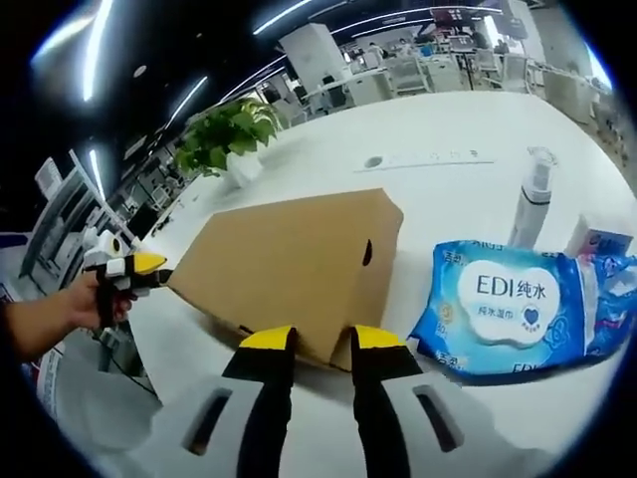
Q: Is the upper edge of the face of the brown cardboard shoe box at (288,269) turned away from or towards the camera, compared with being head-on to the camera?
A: away
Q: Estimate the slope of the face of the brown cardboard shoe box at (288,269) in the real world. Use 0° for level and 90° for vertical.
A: 5 deg
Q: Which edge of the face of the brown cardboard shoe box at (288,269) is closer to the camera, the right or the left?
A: right
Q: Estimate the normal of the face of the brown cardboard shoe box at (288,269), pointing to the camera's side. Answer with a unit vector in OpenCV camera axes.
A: (-0.45, -0.58, -0.68)
